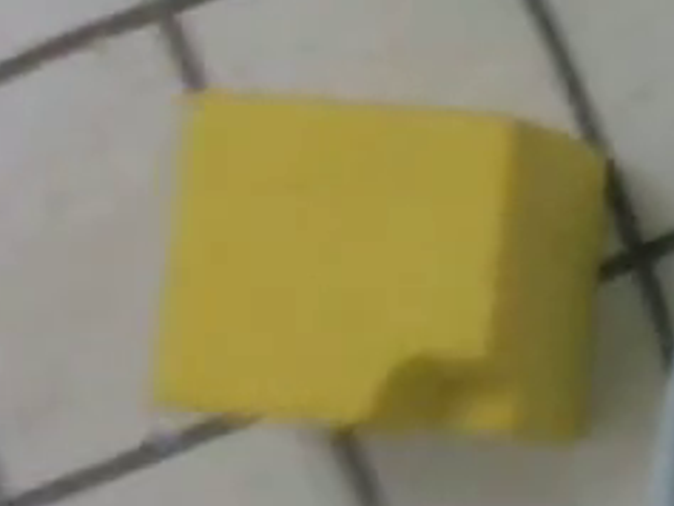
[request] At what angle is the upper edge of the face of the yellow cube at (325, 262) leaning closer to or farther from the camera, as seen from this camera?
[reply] Farther by 4°.
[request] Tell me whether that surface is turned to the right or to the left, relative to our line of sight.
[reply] Left.
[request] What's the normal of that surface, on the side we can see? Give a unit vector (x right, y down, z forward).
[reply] x=-0.36, y=-0.06, z=-0.93
